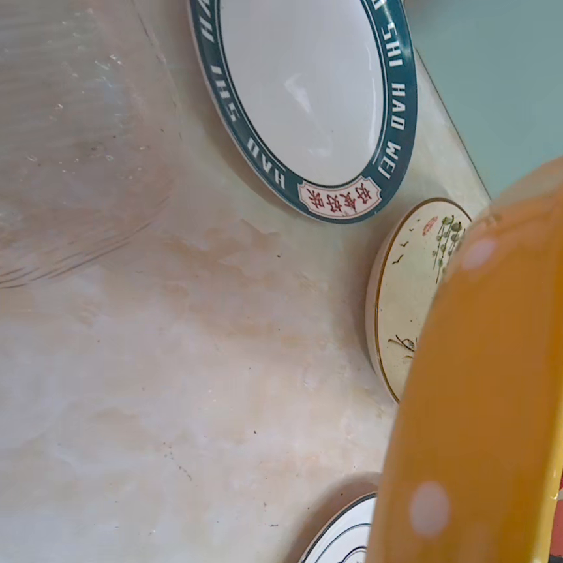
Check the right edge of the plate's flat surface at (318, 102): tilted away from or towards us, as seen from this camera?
Away
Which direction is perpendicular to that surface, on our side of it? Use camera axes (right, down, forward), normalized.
(0.55, 0.00, -0.83)
